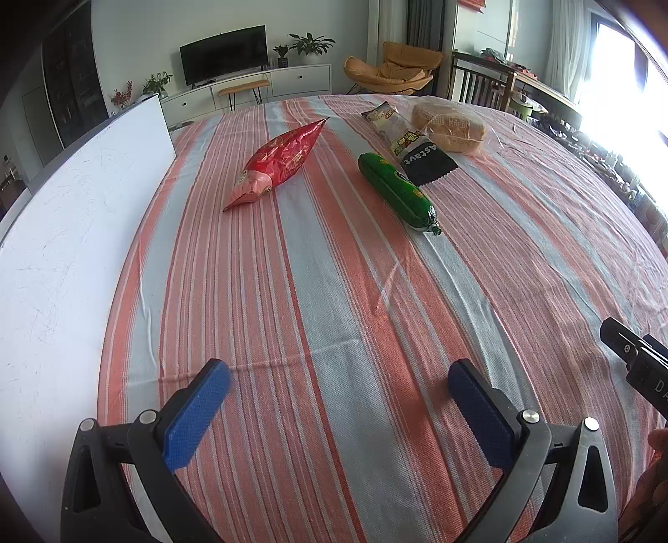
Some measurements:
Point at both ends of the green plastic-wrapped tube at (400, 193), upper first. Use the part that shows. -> (361, 154) and (438, 235)
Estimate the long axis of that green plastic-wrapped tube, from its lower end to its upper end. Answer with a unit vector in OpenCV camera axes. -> x=-0.38, y=-0.74, z=0.55
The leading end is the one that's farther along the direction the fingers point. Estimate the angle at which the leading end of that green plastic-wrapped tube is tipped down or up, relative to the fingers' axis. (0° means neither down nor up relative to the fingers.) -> up by 41°
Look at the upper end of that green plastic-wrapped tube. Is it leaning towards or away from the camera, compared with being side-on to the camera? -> away
